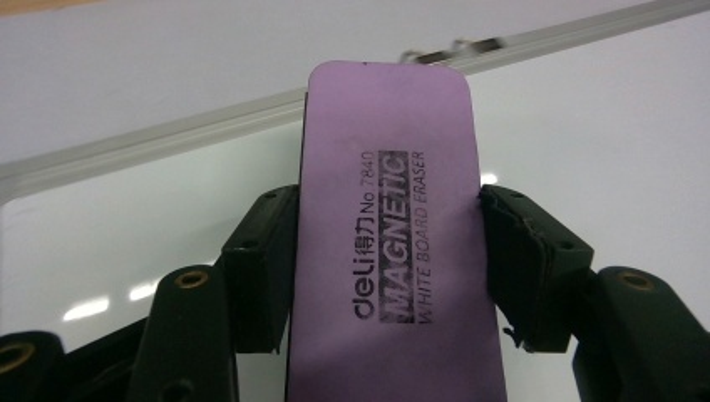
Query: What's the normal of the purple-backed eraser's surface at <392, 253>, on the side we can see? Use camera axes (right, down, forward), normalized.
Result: x=0.06, y=-0.37, z=-0.93
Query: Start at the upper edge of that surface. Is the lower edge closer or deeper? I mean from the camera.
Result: closer
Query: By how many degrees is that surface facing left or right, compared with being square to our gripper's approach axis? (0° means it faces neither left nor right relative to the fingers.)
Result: 4 degrees right
